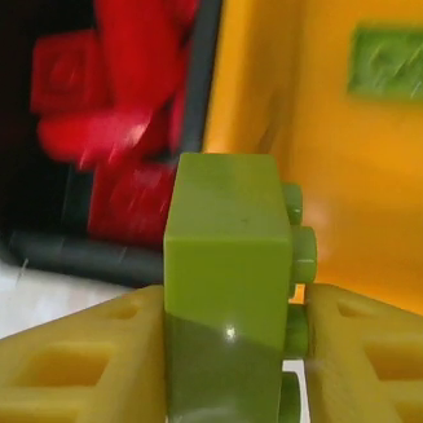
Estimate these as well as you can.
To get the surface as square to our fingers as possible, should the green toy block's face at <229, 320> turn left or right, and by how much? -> Turn it left by 1 deg
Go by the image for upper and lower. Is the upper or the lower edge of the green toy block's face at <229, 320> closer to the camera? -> The upper edge
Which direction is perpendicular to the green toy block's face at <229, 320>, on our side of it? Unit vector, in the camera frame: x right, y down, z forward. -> x=-0.02, y=0.49, z=-0.87
